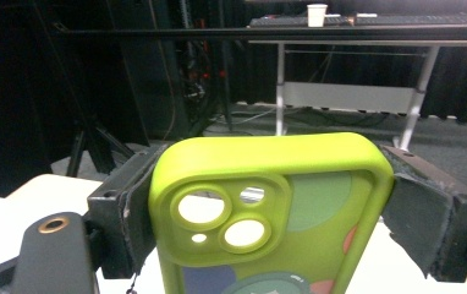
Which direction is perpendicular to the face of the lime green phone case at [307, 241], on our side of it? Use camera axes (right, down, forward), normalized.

(0.12, 0.47, -0.87)

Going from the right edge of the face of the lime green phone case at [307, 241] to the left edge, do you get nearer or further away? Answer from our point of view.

nearer

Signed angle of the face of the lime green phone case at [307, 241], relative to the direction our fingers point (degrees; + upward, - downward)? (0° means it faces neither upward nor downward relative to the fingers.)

-11

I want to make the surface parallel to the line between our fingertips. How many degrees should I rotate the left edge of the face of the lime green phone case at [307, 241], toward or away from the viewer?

turn it away from the viewer by 8 deg

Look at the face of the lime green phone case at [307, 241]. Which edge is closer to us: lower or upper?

upper

